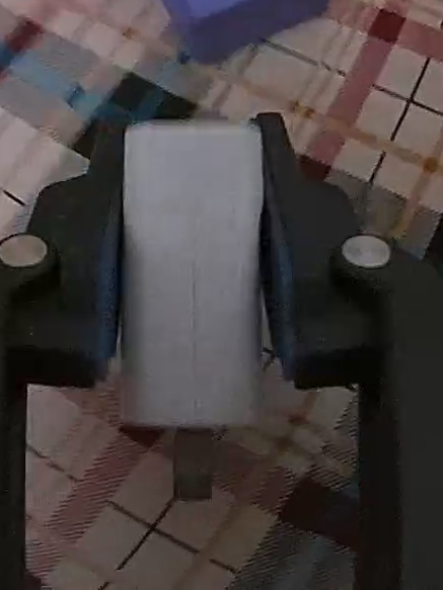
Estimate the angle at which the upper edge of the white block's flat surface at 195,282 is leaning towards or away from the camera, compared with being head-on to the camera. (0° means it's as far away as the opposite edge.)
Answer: away by 4°
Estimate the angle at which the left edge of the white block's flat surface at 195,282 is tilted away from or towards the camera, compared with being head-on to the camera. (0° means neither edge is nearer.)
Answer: 0°
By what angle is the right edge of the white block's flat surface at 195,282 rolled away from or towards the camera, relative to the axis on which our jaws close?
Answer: towards by 1°
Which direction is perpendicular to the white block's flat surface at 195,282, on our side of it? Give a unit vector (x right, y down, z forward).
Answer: x=0.04, y=-0.06, z=-1.00
